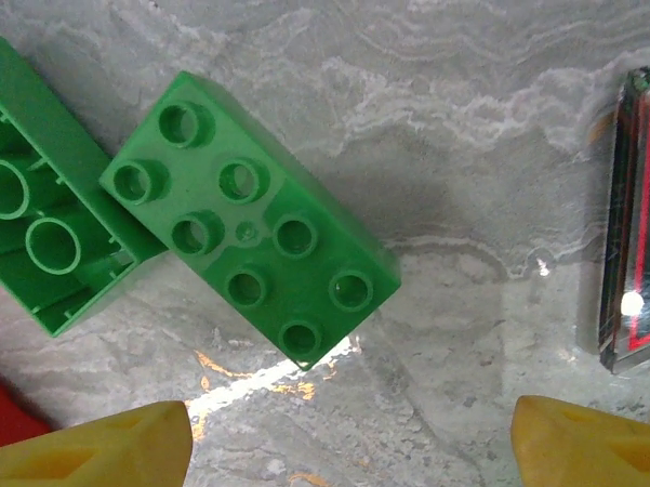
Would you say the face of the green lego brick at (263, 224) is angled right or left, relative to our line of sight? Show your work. Normal (right, down, forward): [-0.17, 0.21, -0.96]
Result: Left
